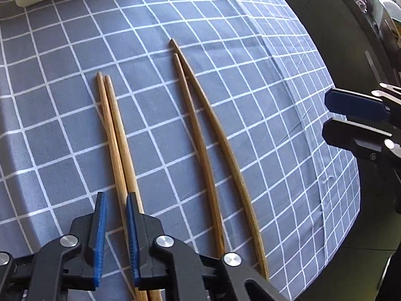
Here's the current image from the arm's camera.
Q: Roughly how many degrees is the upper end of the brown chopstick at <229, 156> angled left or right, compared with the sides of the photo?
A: left by 22°
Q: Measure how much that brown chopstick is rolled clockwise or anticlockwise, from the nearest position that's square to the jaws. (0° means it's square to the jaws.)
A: anticlockwise by 25°
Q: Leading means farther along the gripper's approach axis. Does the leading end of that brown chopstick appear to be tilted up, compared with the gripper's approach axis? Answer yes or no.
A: yes
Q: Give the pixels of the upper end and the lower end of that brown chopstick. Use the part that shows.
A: <170, 40> and <265, 280>
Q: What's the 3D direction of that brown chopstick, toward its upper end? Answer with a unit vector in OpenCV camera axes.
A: (-0.41, -0.91, -0.03)
